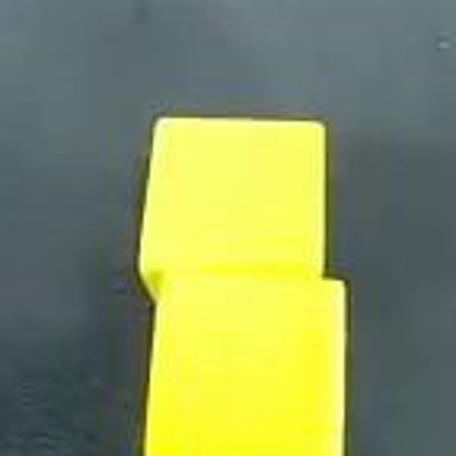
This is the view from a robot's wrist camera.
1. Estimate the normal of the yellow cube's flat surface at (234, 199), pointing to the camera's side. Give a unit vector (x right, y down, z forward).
x=-0.05, y=-0.41, z=-0.91
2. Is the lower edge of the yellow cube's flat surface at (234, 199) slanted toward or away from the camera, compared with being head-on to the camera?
Toward
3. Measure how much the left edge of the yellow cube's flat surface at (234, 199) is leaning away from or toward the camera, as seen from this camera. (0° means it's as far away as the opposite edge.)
Away by 3 deg
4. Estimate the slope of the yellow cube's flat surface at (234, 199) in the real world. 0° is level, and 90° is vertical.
0 deg
